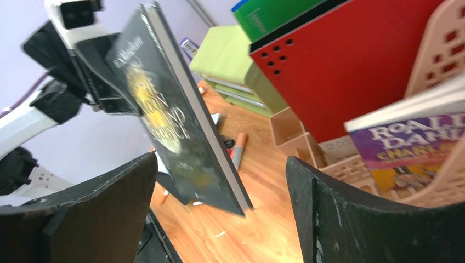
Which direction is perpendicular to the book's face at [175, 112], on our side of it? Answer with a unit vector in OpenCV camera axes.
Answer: x=-0.67, y=0.45, z=-0.59
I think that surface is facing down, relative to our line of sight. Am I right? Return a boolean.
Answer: true
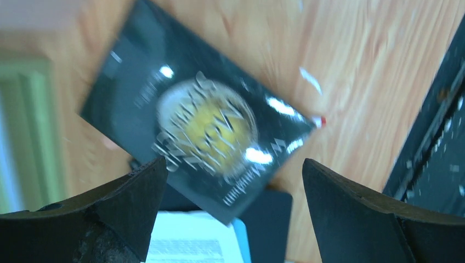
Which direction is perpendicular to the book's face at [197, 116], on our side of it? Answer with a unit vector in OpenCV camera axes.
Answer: x=-0.18, y=0.23, z=-0.96
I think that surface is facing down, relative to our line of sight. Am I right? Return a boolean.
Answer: true
